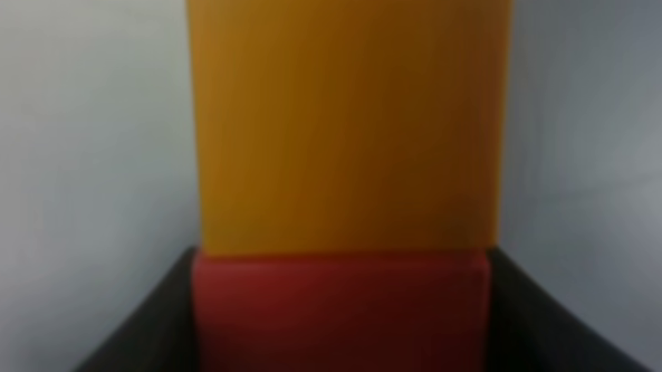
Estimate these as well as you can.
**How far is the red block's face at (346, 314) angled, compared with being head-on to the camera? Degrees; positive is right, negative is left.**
4

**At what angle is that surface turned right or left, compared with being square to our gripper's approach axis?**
0 degrees

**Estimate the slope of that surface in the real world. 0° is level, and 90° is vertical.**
5 degrees

